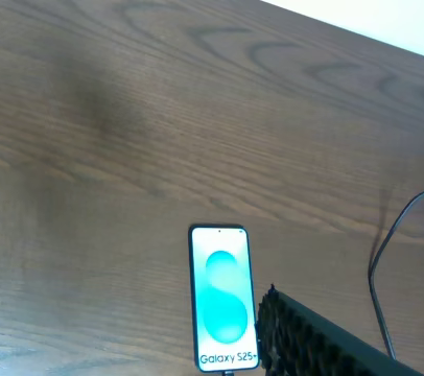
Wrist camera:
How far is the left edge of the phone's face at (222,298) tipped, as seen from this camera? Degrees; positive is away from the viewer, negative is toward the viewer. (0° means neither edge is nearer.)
-29
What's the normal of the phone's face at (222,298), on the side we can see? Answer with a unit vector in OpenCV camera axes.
x=0.45, y=-0.26, z=-0.85
